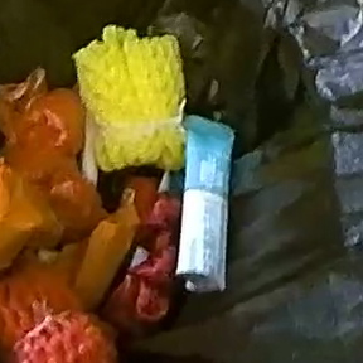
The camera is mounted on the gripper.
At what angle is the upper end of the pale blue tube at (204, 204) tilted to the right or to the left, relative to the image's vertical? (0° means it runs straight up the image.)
right by 3°
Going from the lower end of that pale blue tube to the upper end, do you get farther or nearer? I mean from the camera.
farther
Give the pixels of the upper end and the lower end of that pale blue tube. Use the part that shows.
(209, 115) and (200, 292)
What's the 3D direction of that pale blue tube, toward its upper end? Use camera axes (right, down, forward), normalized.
x=0.07, y=-0.75, z=0.66
